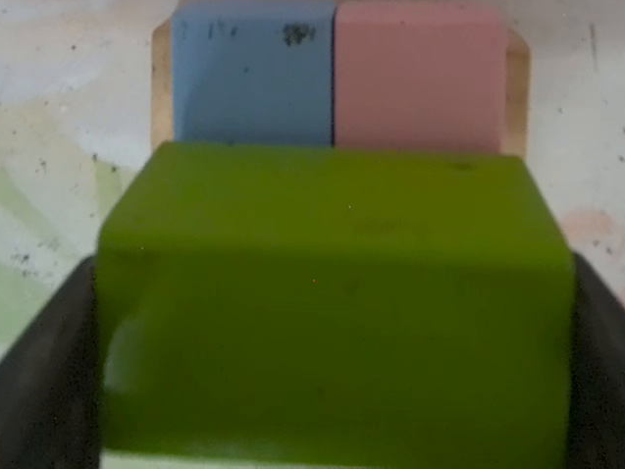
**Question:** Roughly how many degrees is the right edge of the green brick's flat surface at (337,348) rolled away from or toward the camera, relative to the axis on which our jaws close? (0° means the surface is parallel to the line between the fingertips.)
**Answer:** 3 deg toward

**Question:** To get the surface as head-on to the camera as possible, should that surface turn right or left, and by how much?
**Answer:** turn it 2 deg right

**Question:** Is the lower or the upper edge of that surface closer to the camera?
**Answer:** upper

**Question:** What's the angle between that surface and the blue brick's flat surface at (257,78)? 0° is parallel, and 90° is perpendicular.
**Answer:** 6 deg

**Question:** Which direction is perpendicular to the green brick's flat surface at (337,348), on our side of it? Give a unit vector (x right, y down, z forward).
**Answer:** [-0.07, 0.35, -0.93]

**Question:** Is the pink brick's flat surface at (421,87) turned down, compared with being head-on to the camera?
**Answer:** yes

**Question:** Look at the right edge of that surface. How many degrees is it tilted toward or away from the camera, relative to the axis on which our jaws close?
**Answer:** 5 deg toward

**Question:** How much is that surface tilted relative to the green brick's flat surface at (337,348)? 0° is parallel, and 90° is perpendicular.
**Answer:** 8 deg

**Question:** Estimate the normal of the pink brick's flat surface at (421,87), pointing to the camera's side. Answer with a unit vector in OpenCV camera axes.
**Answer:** [-0.11, 0.47, -0.87]

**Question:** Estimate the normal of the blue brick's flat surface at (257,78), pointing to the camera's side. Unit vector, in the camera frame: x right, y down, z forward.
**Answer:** [-0.09, 0.45, -0.89]

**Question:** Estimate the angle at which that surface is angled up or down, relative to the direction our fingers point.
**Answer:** 24 deg up

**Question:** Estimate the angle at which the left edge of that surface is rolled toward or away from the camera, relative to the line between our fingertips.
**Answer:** 4 deg away

